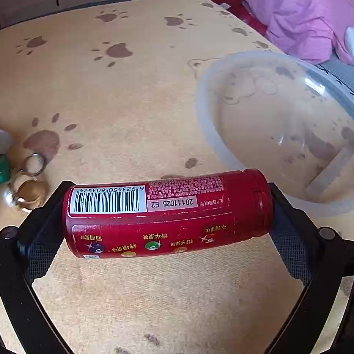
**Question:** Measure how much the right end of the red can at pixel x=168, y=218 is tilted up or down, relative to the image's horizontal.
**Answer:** up by 8°

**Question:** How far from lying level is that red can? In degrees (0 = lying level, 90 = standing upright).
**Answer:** 2°

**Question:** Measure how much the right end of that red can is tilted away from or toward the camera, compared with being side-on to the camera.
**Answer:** away by 5°

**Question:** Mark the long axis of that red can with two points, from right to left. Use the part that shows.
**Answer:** x=271, y=196 and x=63, y=226

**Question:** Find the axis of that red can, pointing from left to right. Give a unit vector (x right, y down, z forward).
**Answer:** [0.98, -0.14, 0.13]

